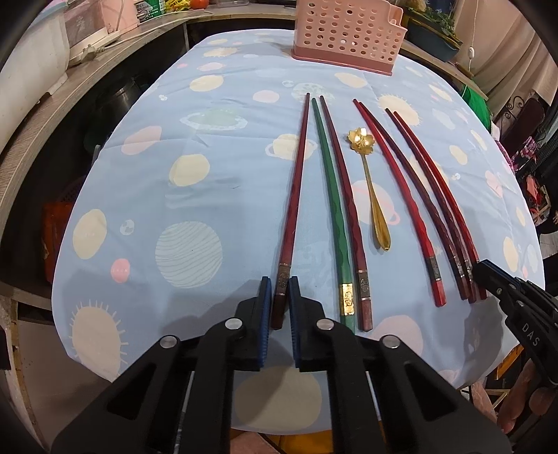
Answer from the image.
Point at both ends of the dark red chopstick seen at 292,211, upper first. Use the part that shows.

307,92 and 275,329

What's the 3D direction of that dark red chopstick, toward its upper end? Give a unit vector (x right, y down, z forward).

[0.15, -0.90, 0.42]

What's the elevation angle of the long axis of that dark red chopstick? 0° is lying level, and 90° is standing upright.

0°.

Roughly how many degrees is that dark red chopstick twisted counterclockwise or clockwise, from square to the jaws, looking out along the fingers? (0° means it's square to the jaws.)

11° CW.

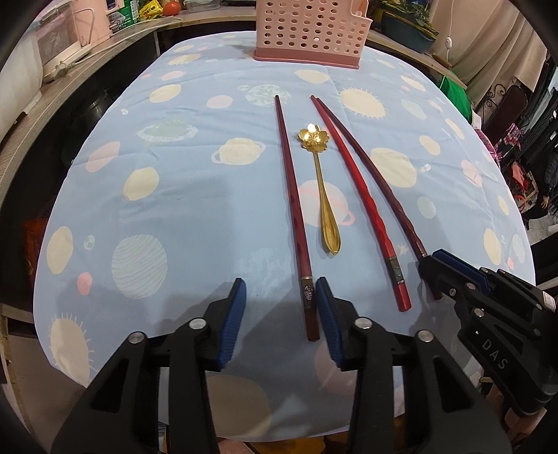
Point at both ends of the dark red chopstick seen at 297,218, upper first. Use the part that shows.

276,95 and 313,341

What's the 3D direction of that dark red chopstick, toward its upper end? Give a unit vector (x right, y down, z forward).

[-0.10, -0.90, 0.42]

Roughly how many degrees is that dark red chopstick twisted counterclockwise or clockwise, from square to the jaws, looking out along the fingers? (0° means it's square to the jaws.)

7° CCW.

